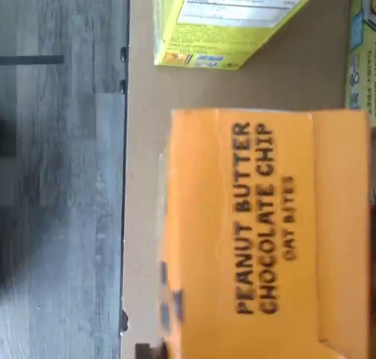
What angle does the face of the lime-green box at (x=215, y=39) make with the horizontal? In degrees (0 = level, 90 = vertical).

90 degrees

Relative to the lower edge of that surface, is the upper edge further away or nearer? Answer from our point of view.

nearer

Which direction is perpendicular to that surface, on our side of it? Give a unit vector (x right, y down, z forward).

x=-0.05, y=1.00, z=-0.02

